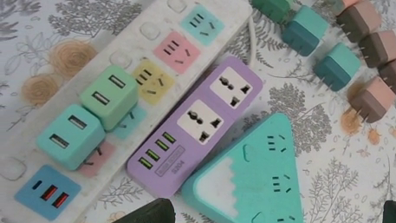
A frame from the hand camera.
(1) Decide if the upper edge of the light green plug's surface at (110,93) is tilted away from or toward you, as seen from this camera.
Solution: away
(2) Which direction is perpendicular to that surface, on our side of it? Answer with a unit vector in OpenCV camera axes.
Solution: x=0.18, y=-0.31, z=-0.93
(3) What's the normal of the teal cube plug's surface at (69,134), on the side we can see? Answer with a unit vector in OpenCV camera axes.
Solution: x=0.15, y=-0.32, z=-0.93
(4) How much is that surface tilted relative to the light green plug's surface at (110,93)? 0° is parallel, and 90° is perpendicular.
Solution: 1°
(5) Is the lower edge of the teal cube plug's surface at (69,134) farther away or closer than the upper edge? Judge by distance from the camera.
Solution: closer
